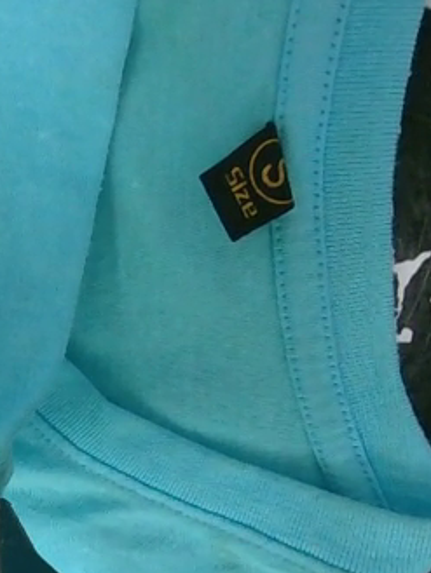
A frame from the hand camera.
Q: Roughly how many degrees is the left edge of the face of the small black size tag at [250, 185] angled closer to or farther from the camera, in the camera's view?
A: 3° farther from the camera
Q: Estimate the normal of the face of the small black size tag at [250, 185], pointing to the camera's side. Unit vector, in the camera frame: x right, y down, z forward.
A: [-0.09, 0.23, -0.97]
